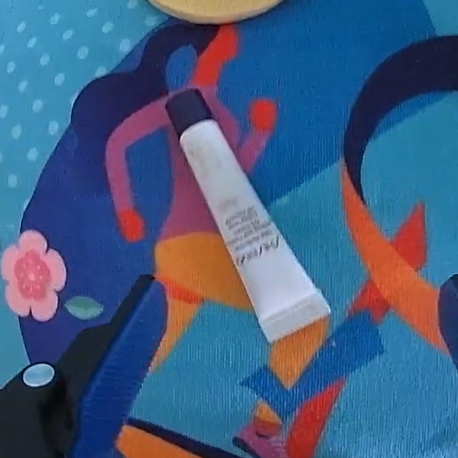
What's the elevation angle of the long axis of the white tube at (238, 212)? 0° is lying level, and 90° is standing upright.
0°.
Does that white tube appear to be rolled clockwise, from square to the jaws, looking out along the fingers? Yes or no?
No.
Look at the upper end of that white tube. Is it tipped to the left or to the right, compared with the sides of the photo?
To the left.
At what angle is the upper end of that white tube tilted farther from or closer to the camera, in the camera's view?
12° farther from the camera.
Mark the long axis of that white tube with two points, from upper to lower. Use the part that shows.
(178, 92) and (302, 331)
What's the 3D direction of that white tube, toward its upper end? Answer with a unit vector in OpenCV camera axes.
(-0.45, -0.88, 0.17)
